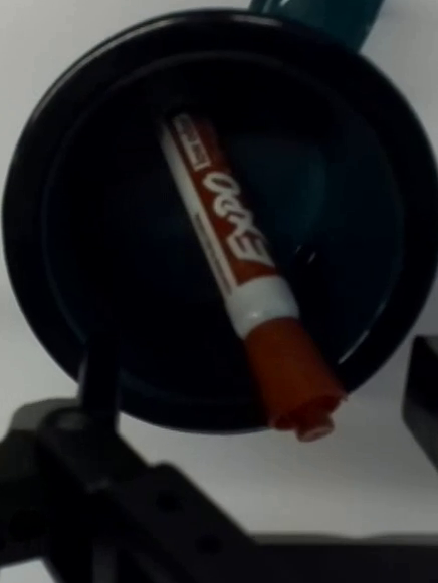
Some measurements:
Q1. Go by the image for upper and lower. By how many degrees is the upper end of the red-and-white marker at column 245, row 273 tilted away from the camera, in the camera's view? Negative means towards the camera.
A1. 31

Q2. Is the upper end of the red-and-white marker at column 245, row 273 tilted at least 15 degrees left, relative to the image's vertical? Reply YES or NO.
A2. YES

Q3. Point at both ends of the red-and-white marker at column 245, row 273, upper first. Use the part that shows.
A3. column 174, row 112 and column 318, row 438

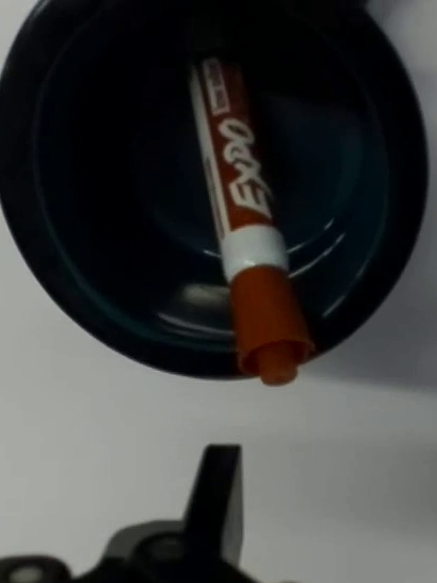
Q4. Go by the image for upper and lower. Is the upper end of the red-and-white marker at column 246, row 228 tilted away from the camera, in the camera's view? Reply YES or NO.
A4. YES

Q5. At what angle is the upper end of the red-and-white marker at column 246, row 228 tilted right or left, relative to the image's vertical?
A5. Left by 13 degrees

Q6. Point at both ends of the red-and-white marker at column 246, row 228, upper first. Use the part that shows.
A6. column 207, row 57 and column 281, row 384

